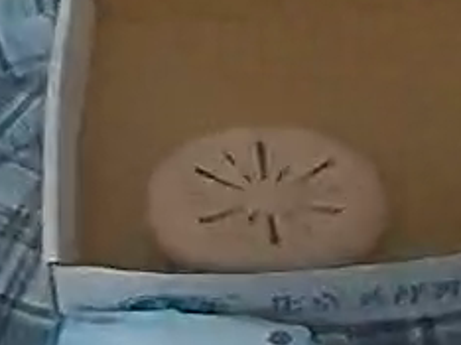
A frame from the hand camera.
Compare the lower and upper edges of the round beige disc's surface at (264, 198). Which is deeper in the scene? the upper edge
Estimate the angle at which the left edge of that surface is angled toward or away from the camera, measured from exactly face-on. toward the camera by 2 deg
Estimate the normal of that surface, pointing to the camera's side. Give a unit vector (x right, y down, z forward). [0.01, -0.66, -0.75]
